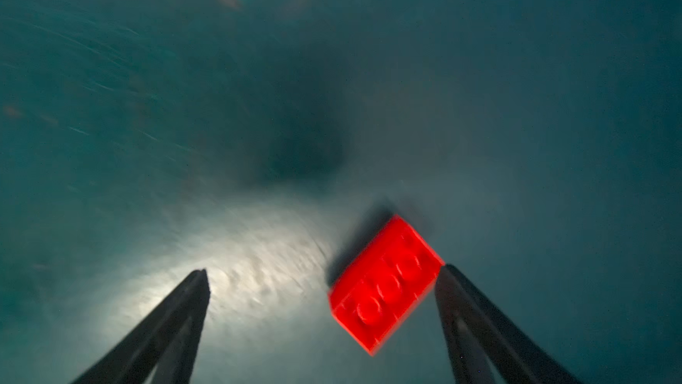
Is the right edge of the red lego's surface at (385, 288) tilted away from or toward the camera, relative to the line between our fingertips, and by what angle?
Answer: 4° away
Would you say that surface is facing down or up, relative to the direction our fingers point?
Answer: Up
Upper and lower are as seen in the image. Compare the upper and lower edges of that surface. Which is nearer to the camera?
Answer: Upper
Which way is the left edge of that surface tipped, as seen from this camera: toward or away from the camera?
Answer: Toward
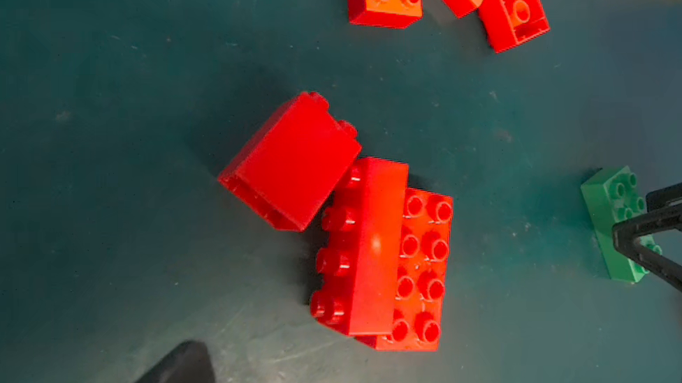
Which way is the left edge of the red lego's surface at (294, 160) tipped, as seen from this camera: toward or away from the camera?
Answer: Toward
